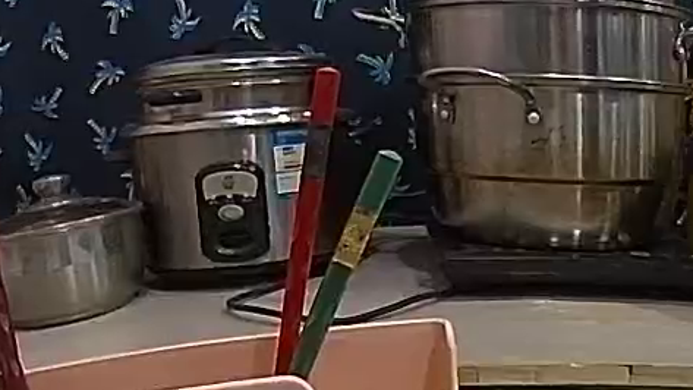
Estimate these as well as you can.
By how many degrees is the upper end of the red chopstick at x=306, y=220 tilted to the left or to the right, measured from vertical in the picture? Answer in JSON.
{"direction": "right", "degrees": 9}
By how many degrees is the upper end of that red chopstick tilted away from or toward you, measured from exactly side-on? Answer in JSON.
{"direction": "toward", "degrees": 4}
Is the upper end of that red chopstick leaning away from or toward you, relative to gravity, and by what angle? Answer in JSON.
{"direction": "away", "degrees": 3}
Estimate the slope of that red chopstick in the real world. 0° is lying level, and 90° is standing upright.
75 degrees
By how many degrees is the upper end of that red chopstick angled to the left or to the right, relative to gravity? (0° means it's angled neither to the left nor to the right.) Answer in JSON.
{"direction": "right", "degrees": 14}
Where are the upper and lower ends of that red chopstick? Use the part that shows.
x=331, y=66 and x=283, y=376
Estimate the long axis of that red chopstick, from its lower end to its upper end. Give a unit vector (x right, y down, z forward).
(0.15, -0.99, -0.04)
